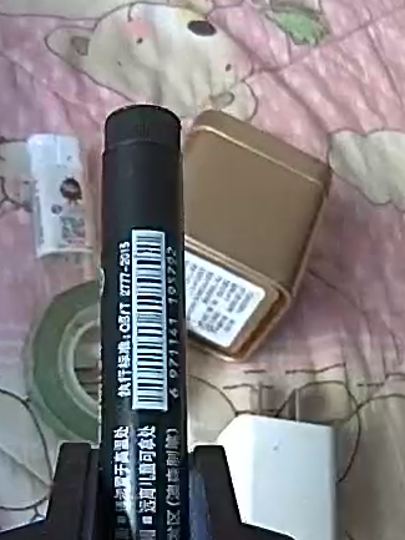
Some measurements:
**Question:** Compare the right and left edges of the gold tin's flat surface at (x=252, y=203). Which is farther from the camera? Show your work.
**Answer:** Normal (right, down, forward): (0.28, -0.47, -0.84)
Result: Right

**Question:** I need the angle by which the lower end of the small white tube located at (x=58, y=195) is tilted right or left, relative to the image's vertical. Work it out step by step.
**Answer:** Ends: lower (x=64, y=257); upper (x=52, y=132)
Result: 5° right

